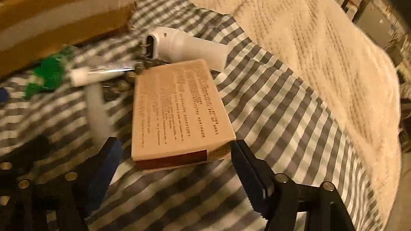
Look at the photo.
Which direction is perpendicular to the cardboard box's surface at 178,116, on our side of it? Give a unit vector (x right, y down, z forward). x=-0.04, y=-0.62, z=-0.78
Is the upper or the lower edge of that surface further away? upper
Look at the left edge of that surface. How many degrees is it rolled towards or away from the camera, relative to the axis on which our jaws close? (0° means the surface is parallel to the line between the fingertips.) away by 9 degrees
